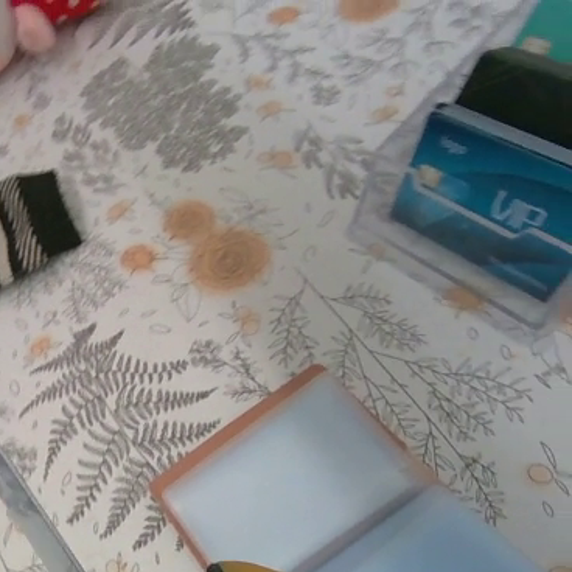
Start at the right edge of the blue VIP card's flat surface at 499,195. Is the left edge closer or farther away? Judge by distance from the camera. farther away
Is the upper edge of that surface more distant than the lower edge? nope
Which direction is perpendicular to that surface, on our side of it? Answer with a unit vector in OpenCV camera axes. [-0.65, 0.25, -0.72]
